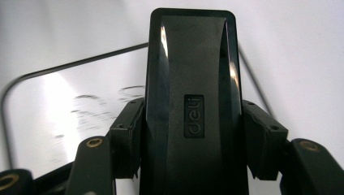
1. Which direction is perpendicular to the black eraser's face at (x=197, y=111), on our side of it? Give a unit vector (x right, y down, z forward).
[0.00, -0.22, -0.98]
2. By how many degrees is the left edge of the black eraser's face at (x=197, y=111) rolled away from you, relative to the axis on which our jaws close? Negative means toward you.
0
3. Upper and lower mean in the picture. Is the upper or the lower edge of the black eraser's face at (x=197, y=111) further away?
Upper.
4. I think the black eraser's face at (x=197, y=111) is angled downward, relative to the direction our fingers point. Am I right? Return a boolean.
False
